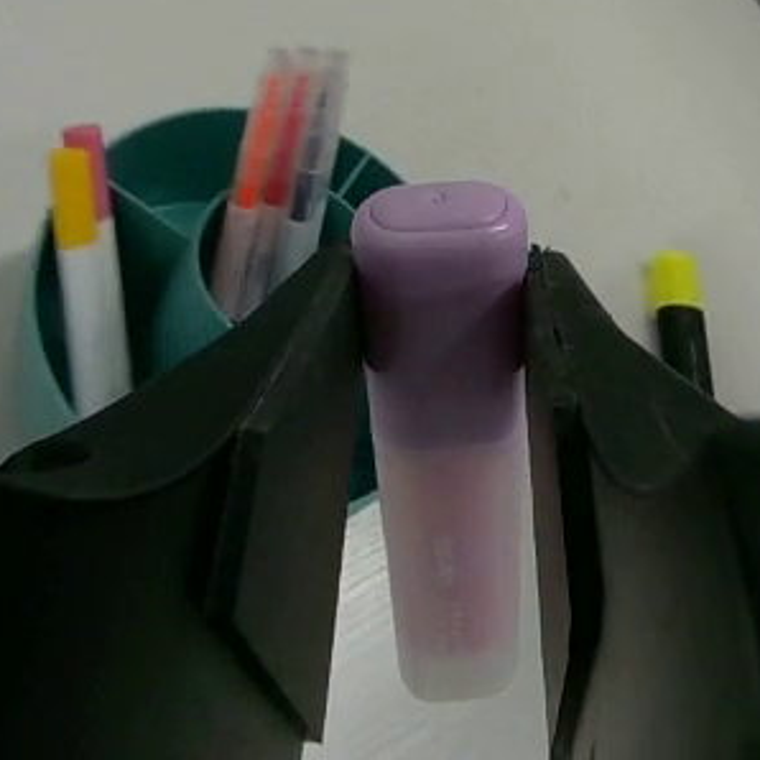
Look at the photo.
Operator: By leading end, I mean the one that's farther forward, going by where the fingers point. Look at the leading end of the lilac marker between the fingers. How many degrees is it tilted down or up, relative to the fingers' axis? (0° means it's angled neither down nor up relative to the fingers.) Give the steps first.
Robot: Ends: upper (438, 183); lower (458, 700)
Axis, lower to upper (right, down, forward): x=-0.07, y=-0.72, z=-0.69
Fingers: x=0.05, y=-0.89, z=0.45
Result: 71 deg up.
